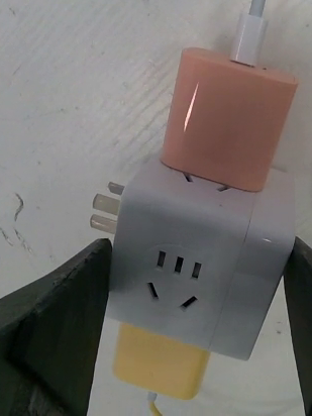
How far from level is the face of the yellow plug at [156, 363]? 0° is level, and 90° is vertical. 3 degrees
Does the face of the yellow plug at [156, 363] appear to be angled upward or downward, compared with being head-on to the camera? down
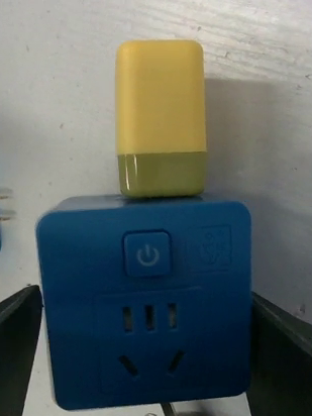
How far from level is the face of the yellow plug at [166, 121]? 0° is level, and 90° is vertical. 35 degrees
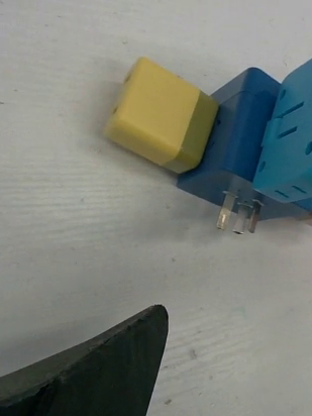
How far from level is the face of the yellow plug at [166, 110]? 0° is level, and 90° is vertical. 2 degrees
